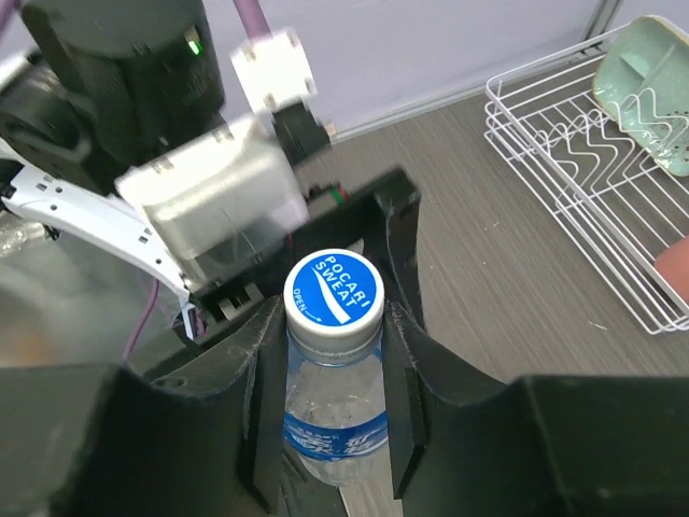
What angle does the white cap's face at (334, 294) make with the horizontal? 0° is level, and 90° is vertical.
10 degrees
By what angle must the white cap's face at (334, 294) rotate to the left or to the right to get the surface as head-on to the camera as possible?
turn it 2 degrees left
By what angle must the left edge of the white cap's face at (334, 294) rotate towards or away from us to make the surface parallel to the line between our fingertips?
turn it 2 degrees away from us
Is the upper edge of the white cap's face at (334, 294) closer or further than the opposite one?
further
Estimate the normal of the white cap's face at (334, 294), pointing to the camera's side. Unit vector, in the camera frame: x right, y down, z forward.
[0.04, -0.55, -0.83]
